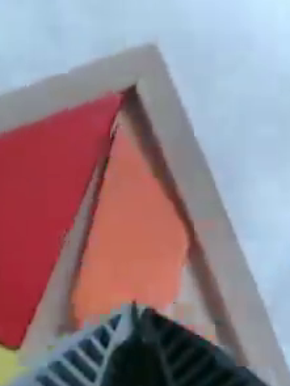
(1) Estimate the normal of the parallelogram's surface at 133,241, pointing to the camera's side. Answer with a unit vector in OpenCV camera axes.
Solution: x=0.17, y=-0.09, z=-0.98
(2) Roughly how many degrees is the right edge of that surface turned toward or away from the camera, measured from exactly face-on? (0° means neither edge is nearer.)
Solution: away by 9°
